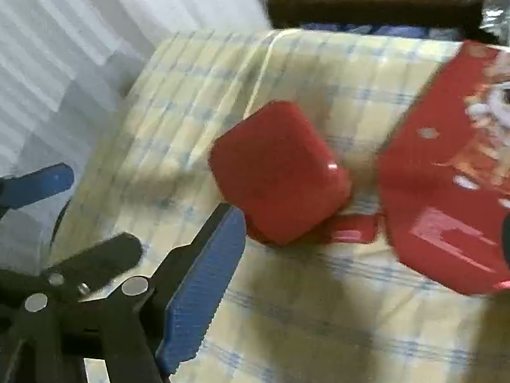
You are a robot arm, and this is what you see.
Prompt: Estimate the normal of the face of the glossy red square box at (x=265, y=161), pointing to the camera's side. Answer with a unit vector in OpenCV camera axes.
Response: [-0.40, -0.38, -0.83]

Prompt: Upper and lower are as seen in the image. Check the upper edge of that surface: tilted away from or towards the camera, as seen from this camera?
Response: away

